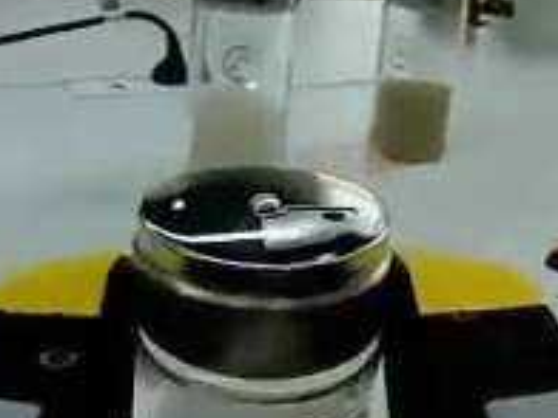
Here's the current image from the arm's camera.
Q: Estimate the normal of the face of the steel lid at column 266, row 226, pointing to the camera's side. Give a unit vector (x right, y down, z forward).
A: x=0.03, y=-0.87, z=-0.48
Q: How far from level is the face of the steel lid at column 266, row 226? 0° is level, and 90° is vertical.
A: 4°
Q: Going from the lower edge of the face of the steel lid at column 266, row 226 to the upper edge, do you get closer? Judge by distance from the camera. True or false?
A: false
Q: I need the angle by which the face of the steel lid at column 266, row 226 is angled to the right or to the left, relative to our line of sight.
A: to the right by 3°
